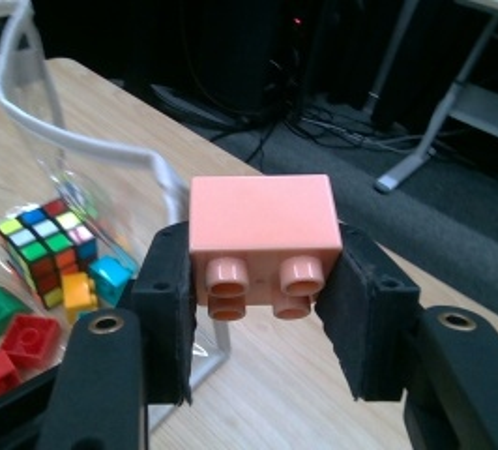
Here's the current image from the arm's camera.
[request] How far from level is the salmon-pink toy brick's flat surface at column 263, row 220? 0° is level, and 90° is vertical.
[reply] 16 degrees
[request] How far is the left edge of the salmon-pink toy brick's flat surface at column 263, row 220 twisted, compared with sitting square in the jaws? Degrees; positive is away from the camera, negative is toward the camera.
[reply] 0
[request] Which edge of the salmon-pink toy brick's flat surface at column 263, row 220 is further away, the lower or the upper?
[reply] Upper
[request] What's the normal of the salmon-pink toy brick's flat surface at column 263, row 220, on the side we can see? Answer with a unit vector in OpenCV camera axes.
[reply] (0.06, -0.53, -0.84)
